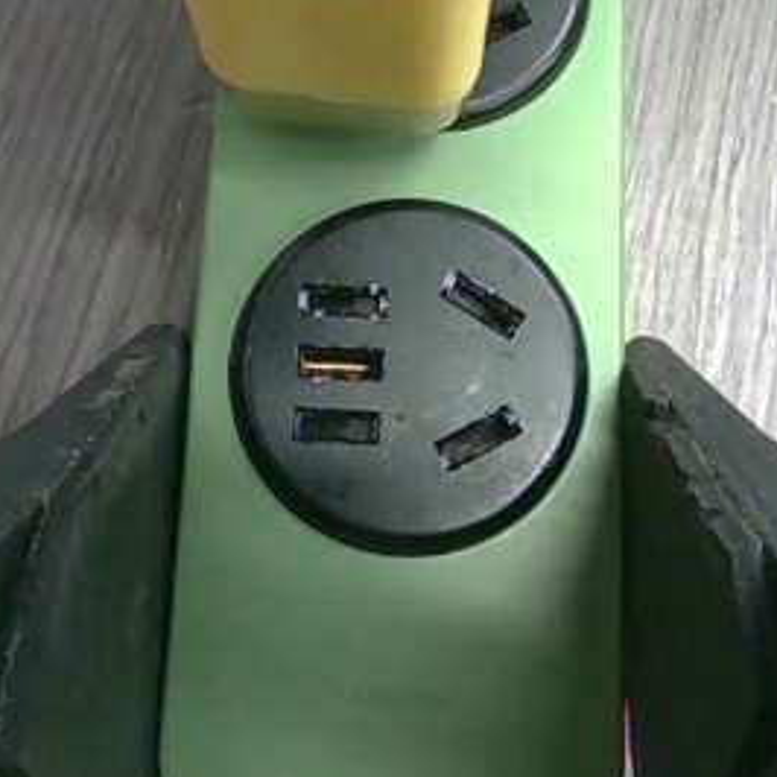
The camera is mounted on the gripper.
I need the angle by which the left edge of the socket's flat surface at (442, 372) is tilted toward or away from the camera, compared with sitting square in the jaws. Toward the camera by 4 degrees
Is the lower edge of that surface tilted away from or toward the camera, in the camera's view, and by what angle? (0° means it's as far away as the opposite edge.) Toward the camera by 11 degrees
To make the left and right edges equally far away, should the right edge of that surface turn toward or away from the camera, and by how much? Turn it toward the camera by 6 degrees
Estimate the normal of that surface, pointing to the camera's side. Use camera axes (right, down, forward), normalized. (0.06, -0.18, -0.98)
